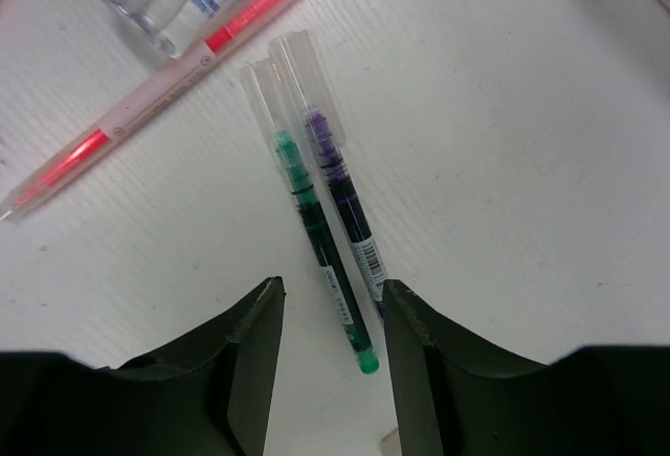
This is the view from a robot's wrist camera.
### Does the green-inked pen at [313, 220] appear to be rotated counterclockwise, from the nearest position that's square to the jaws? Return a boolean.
true

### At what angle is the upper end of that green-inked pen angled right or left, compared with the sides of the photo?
left by 22 degrees

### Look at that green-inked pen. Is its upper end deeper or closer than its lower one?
closer

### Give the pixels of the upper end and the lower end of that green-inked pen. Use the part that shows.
[252, 64] and [373, 372]

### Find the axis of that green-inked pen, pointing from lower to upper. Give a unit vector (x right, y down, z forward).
x=-0.34, y=-0.90, z=-0.28

